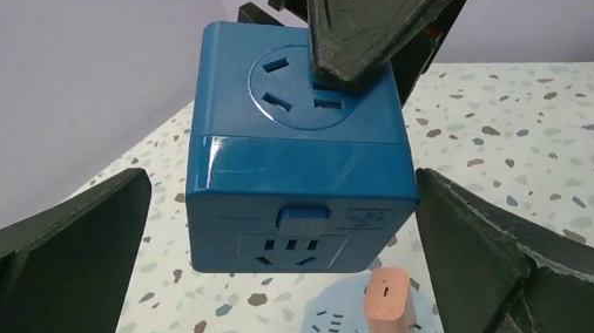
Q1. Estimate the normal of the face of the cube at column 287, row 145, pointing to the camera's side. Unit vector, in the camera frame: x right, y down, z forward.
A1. (0.14, -0.47, -0.87)

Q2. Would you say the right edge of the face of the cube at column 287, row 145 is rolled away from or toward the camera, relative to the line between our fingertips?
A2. away from the camera

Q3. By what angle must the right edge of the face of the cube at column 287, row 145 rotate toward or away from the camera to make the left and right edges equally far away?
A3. turn it 8° toward the camera

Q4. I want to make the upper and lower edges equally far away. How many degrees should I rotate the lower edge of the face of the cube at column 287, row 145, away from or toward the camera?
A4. turn it 31° away from the camera

